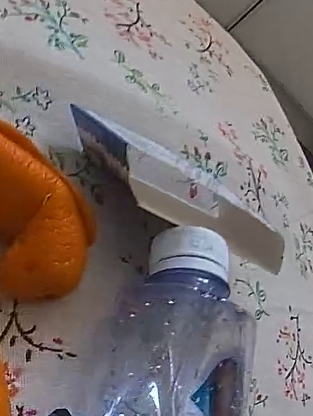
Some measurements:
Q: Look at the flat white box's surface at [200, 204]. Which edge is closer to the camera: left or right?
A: Left
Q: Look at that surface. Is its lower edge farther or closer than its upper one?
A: Farther
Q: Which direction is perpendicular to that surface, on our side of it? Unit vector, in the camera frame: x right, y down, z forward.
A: x=0.50, y=0.35, z=-0.79
